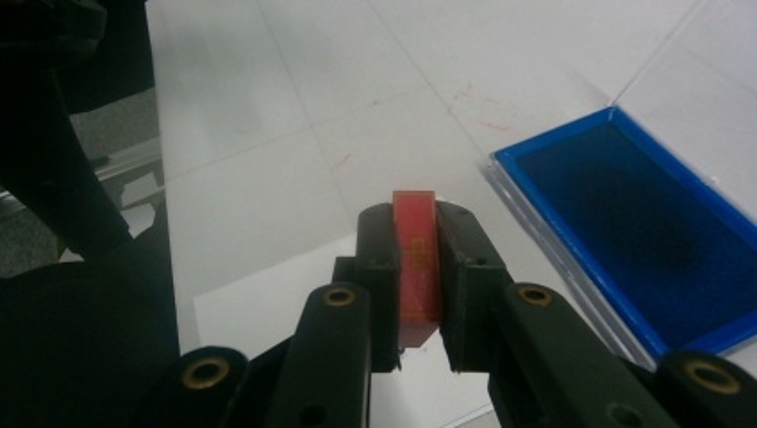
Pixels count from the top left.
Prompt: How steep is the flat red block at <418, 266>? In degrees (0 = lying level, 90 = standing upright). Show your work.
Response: Ends: lower <422, 346>; upper <414, 190>
Axis, upper to lower (right, down, forward): (0.00, 0.88, -0.47)
Up: (-0.11, -0.52, -0.84)
Result: 4°

